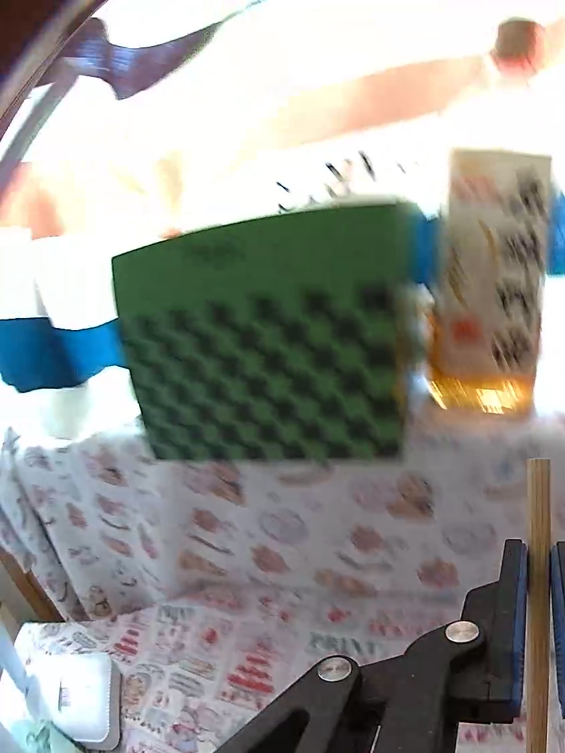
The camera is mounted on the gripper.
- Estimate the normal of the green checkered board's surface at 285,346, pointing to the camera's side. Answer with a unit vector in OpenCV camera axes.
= (-0.35, 0.42, -0.84)
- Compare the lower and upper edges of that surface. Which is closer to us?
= Upper.
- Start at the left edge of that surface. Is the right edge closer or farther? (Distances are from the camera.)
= Closer.
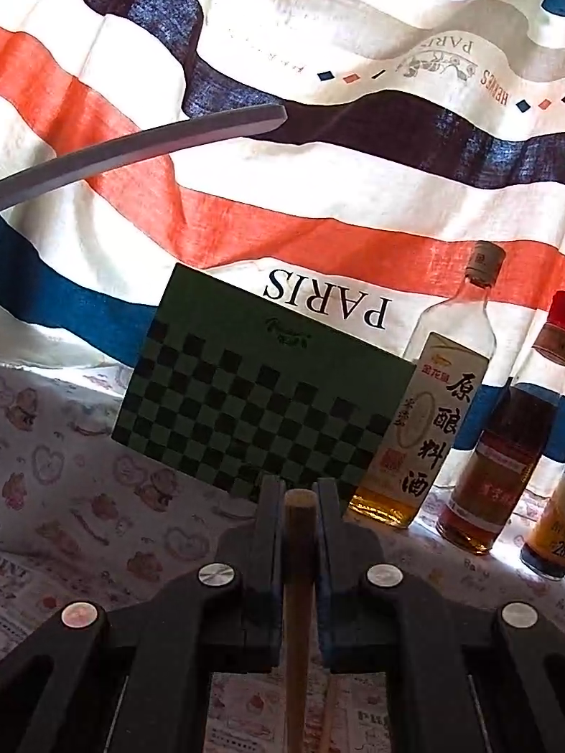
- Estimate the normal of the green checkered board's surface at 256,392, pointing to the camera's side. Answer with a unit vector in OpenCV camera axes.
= (-0.02, 0.15, -0.99)
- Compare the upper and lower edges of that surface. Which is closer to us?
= Upper.
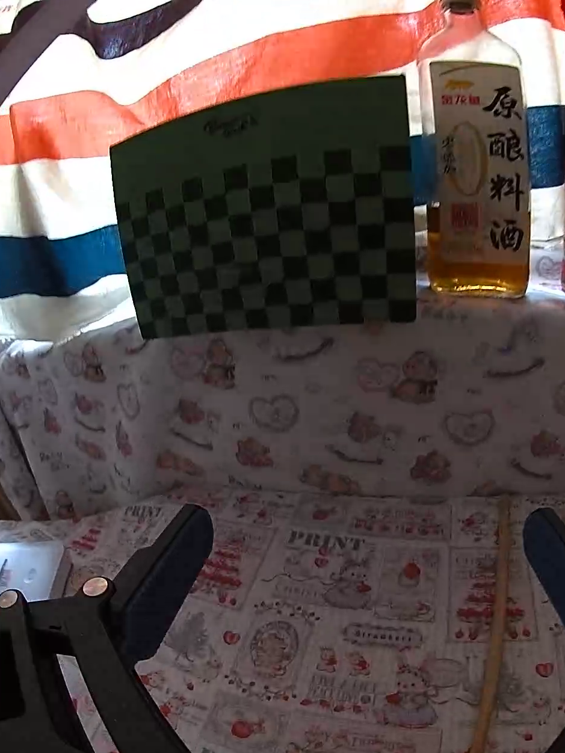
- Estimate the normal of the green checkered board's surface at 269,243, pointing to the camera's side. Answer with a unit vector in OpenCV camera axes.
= (-0.27, 0.48, -0.84)
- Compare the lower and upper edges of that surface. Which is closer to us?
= Upper.
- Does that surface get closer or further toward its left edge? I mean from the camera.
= Further.
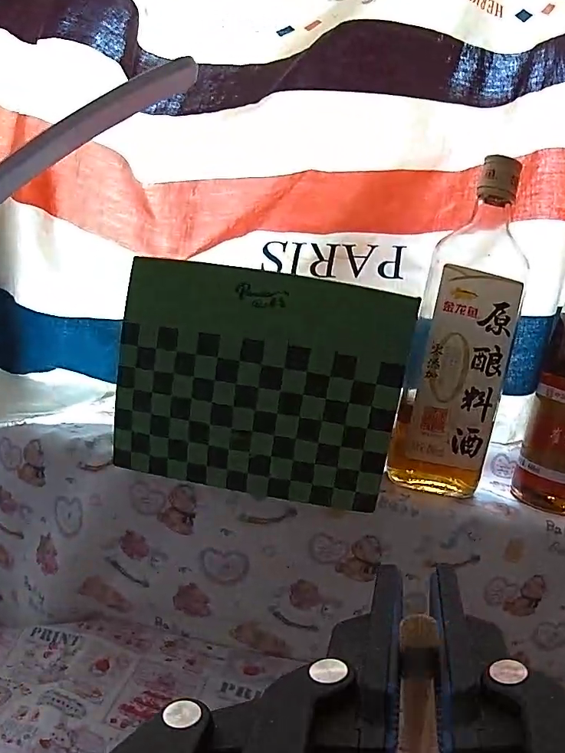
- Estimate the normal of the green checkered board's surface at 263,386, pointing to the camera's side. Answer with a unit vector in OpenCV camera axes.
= (-0.15, 0.15, -0.98)
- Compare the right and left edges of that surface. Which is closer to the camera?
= Right.
